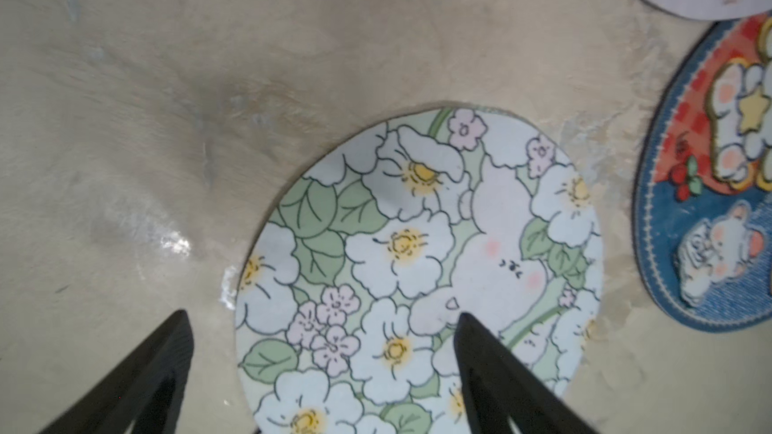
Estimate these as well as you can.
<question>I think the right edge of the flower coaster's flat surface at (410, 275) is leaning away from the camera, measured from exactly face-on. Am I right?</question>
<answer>Yep.</answer>
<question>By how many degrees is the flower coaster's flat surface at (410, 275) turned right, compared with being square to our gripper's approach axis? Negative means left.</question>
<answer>11</answer>
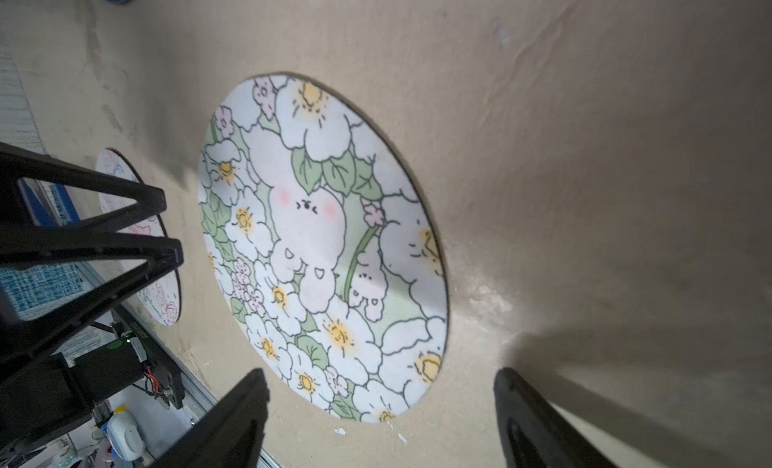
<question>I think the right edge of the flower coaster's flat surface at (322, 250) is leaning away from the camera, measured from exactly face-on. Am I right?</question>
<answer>Nope.</answer>
